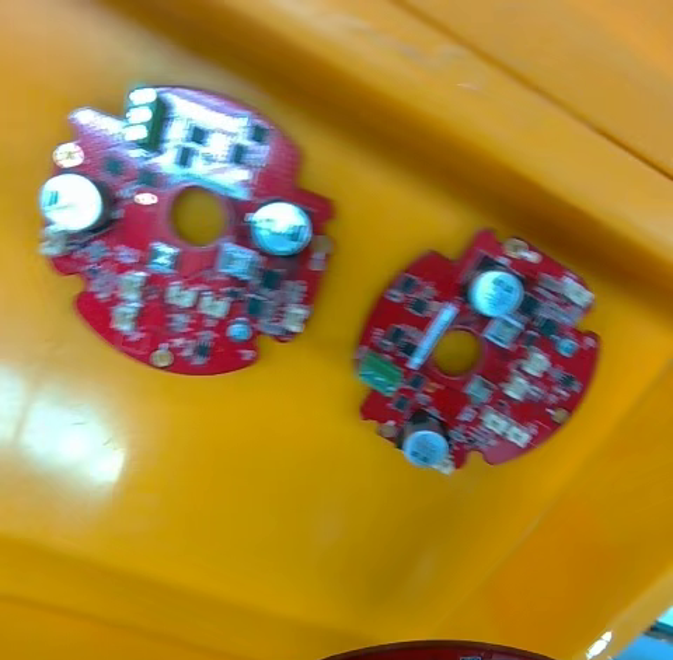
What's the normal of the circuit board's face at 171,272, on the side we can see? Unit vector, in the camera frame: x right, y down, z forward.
x=0.13, y=0.18, z=-0.98
